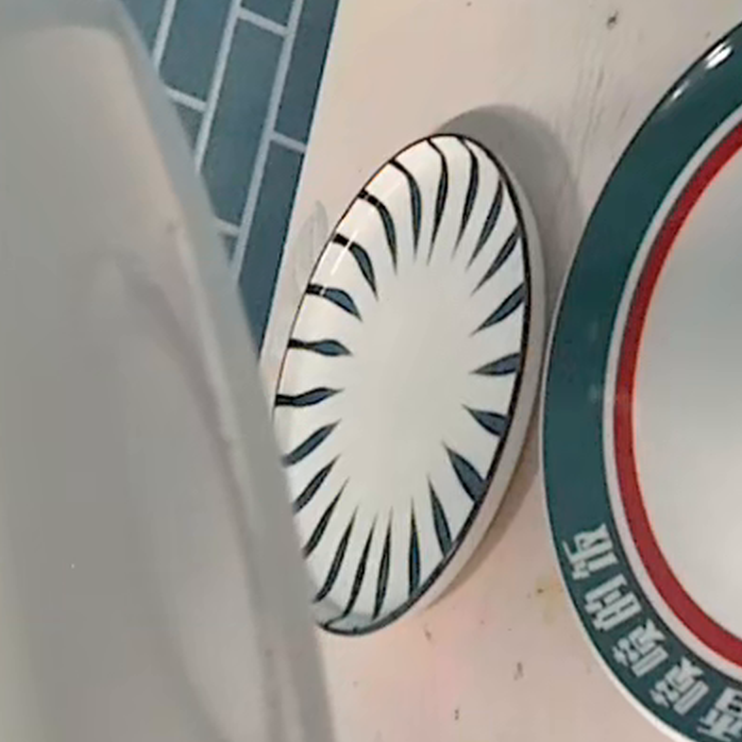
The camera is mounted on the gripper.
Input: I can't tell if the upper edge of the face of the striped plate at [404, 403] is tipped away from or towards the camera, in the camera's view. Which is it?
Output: Away.
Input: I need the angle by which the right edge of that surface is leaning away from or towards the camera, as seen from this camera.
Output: 59 degrees towards.
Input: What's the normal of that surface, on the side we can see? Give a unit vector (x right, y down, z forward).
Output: x=-0.84, y=-0.25, z=-0.48
